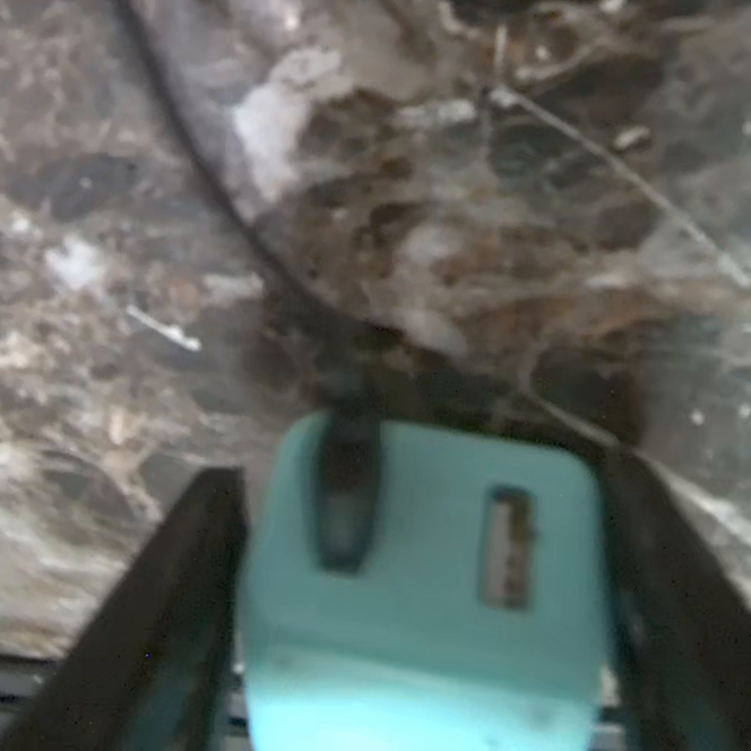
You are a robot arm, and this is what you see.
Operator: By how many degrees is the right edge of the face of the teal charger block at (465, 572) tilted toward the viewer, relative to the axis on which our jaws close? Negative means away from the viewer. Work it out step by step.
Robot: Normal (right, down, forward): [0.03, -0.44, -0.90]
Line between the fingertips: [1.00, 0.02, -0.06]
Result: -4
